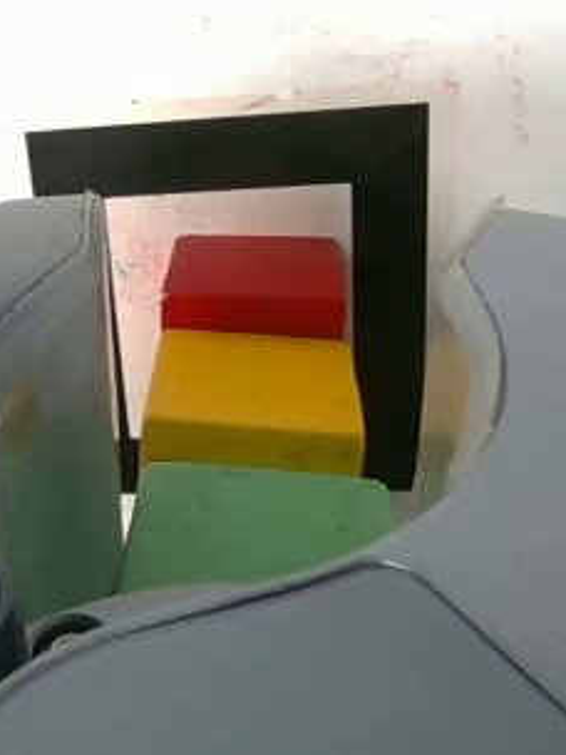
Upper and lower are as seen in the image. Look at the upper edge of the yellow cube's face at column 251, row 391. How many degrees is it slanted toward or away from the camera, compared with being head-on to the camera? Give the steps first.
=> Normal (right, down, forward): x=0.09, y=-0.83, z=-0.55
Result: 55 deg away
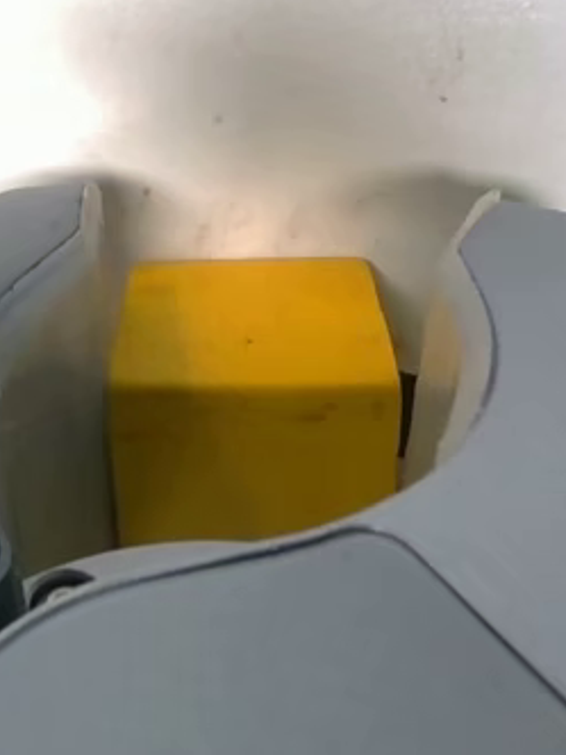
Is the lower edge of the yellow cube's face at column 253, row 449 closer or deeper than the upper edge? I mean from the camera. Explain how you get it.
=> Normal (right, down, forward): x=0.06, y=0.43, z=-0.90
Result: deeper
